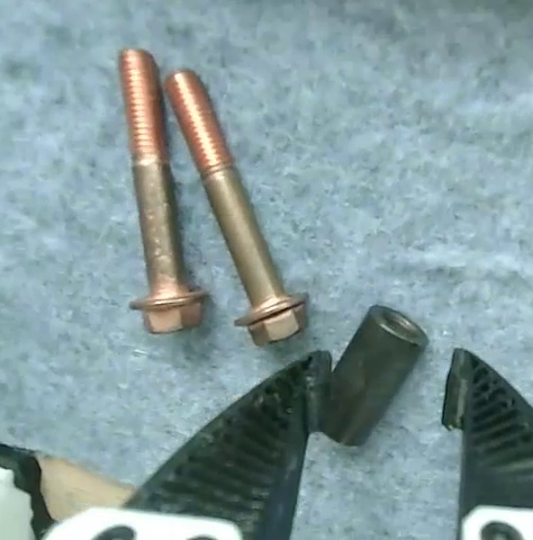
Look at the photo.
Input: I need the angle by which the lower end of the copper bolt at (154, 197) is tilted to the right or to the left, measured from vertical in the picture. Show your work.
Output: Ends: lower (172, 331); upper (135, 50)
Result: to the right by 7°
